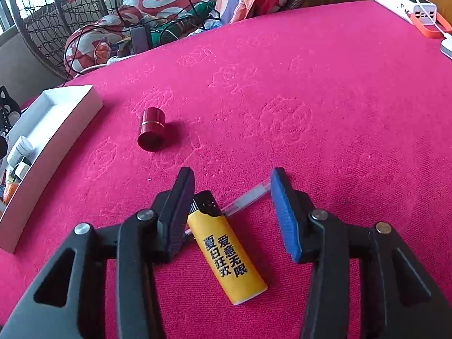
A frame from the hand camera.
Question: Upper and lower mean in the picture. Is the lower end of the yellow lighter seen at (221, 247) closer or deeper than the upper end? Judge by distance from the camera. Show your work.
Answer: Ends: lower (251, 298); upper (194, 194)
Axis, upper to lower (right, down, forward): (0.44, 0.76, -0.48)
Result: closer

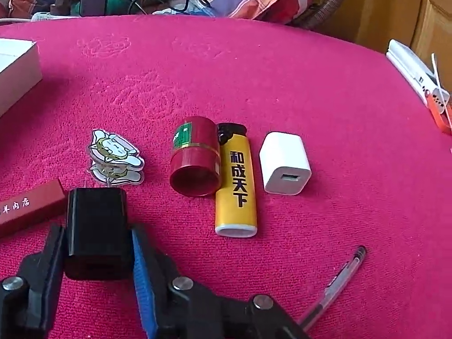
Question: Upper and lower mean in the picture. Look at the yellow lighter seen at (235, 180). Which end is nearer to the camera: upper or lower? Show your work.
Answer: Ends: upper (232, 122); lower (234, 237)
Axis, lower to upper (right, down, forward): (-0.01, -0.79, 0.62)
Result: lower

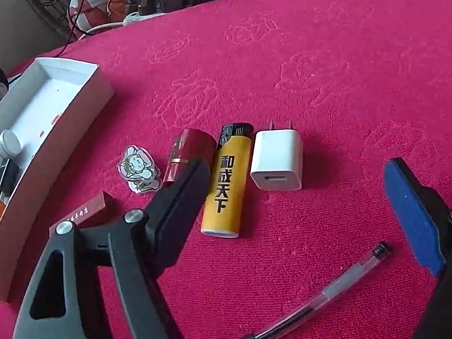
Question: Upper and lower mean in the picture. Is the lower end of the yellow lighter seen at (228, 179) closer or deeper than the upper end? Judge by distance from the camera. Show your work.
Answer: Ends: lower (219, 237); upper (238, 121)
Axis, upper to lower (right, down, forward): (-0.17, 0.88, -0.44)
Result: closer

